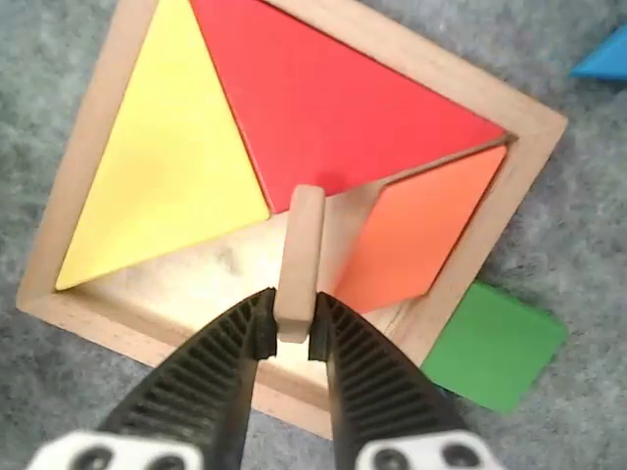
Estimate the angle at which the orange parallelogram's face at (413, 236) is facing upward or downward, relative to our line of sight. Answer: 15° downward
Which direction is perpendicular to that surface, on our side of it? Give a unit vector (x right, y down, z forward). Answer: x=-0.03, y=0.26, z=-0.97
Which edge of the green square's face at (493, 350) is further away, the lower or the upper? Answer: the lower edge
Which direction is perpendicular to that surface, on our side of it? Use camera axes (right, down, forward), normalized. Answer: x=-0.04, y=0.25, z=-0.97
